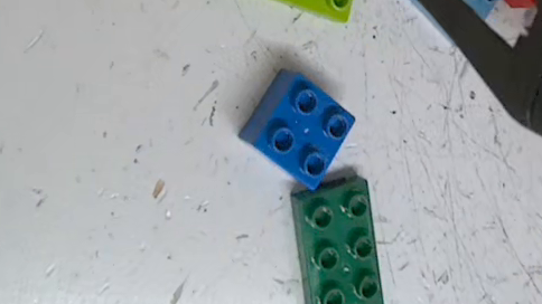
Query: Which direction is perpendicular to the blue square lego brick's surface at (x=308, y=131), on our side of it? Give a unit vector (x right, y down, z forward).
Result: (0.31, 0.20, -0.93)
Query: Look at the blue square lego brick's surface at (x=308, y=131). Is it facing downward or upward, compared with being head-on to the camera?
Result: Downward
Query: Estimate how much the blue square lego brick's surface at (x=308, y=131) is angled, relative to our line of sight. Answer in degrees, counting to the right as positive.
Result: 21
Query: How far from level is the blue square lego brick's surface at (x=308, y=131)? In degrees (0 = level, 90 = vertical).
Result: 4 deg
